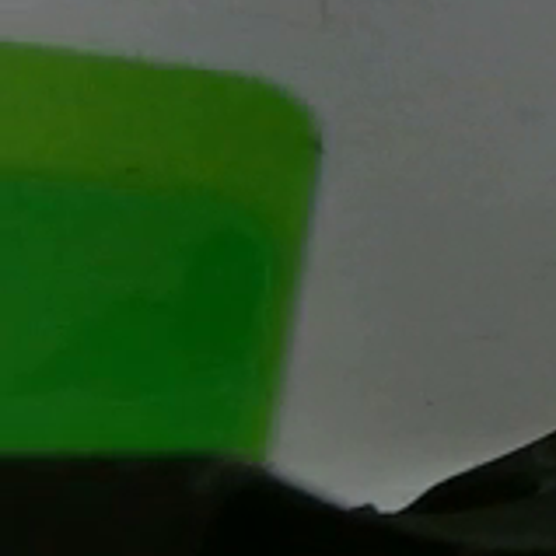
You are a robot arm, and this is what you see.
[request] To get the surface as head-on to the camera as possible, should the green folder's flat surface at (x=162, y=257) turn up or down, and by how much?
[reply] turn it up by 32 degrees
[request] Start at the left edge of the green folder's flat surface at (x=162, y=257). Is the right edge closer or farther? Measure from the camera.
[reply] closer
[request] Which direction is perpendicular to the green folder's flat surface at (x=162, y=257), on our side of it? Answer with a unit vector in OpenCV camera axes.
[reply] [-0.09, 0.53, -0.84]
